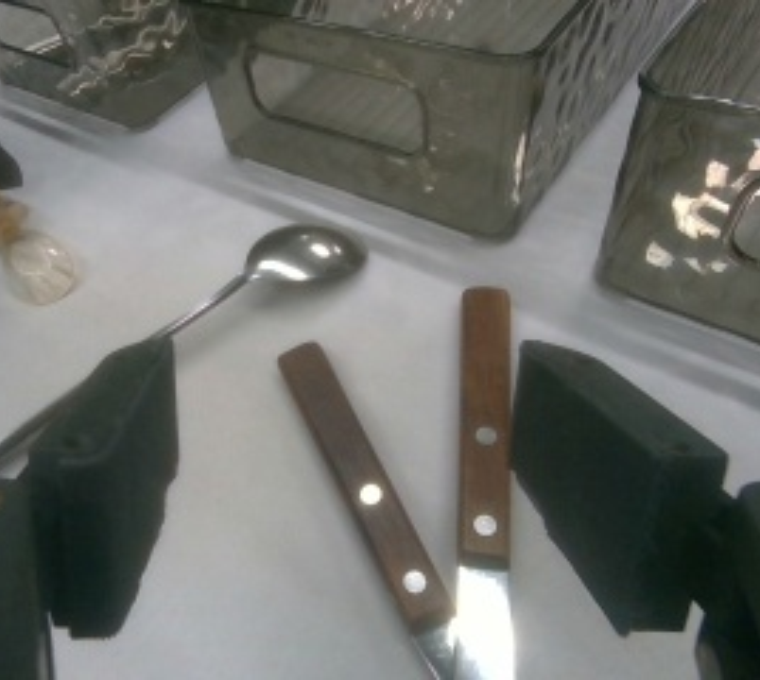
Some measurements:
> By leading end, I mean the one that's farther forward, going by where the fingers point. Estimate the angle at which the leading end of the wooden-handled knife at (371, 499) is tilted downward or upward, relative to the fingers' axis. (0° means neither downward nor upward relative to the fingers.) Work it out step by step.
Ends: upper (296, 348); lower (459, 673)
Axis, lower to upper (right, down, forward): (-0.43, -0.70, 0.57)
Fingers: (-0.14, -0.31, 0.94)
Result: 30° up.
